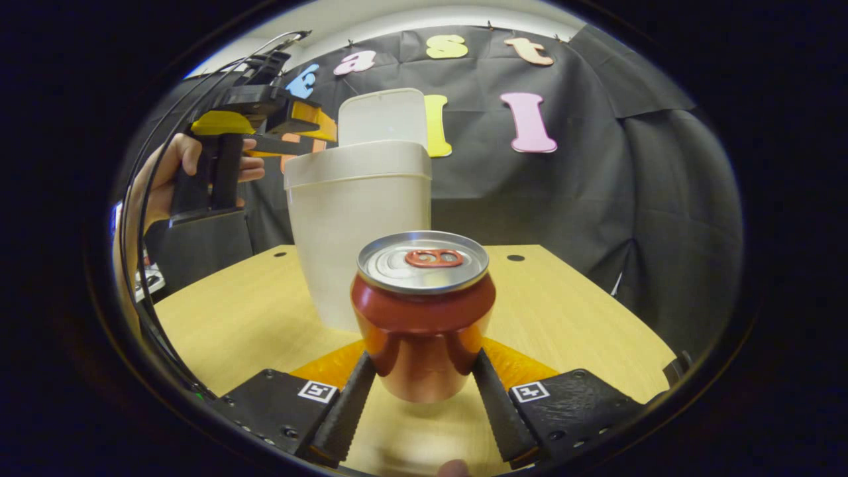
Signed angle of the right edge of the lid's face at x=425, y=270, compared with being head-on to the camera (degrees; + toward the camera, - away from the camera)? -1
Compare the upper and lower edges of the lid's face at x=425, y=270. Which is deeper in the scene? the upper edge
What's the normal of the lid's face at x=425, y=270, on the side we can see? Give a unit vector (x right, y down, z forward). [0.01, -0.90, -0.44]
